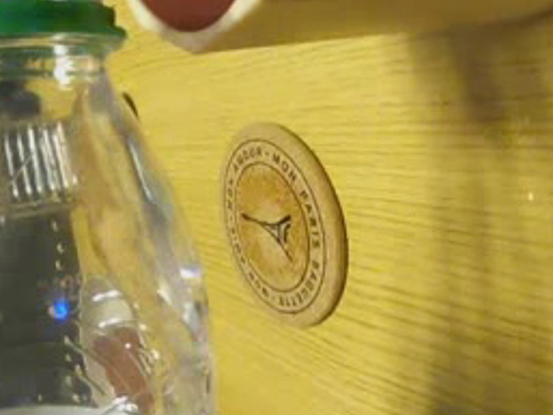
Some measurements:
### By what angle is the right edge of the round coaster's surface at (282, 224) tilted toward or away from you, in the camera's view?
60° toward.

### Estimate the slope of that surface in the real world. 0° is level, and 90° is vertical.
3°.

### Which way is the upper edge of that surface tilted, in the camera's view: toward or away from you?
Toward.

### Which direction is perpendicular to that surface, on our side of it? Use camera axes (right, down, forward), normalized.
x=-0.85, y=0.17, z=-0.49

